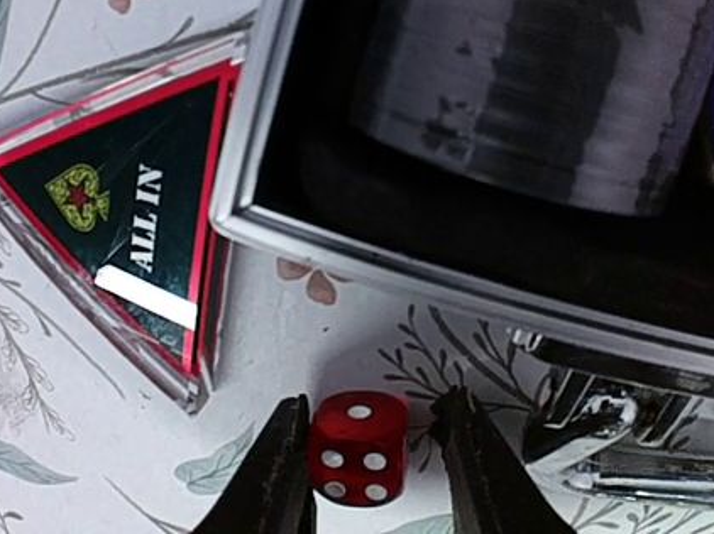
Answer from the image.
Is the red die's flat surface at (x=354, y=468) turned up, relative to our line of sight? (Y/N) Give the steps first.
Normal (right, down, forward): [-0.07, 0.35, -0.93]
Result: N
